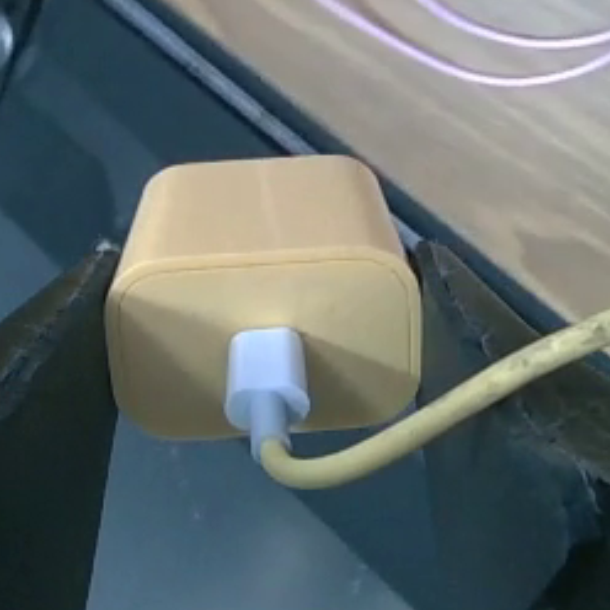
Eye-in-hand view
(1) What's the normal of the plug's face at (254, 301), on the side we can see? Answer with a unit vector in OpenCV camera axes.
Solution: x=0.08, y=0.45, z=-0.89
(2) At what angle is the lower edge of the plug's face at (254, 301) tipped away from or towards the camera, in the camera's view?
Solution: Away by 27°.
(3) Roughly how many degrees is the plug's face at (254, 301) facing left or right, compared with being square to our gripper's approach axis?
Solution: Right by 6°.
